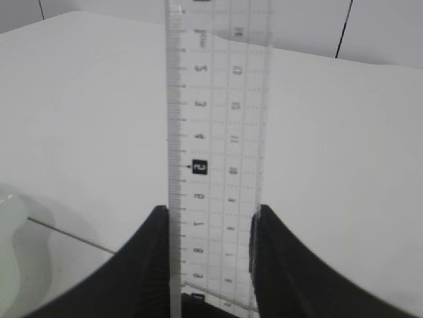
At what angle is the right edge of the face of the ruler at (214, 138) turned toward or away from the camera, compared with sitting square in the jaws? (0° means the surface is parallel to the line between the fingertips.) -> 6° toward
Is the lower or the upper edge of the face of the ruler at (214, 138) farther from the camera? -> Lower
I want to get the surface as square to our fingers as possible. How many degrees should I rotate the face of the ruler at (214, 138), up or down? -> Turn it 10° down
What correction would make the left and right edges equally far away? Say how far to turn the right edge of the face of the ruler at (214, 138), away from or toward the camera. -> Turn it 4° away from the camera
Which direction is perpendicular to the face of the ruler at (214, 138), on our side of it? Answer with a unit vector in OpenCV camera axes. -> [-0.07, 0.29, -0.95]
